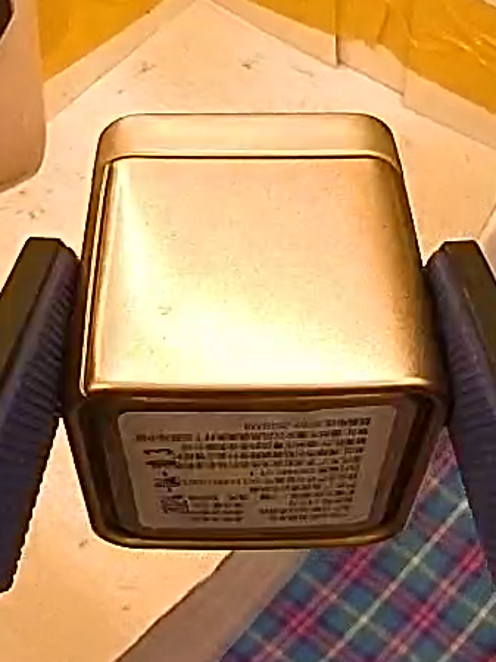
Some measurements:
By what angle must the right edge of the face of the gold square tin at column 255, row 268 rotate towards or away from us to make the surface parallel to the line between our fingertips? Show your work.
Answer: Normal (right, down, forward): x=0.00, y=-0.58, z=-0.82
Line between the fingertips: x=1.00, y=0.00, z=0.00
Result: 0°
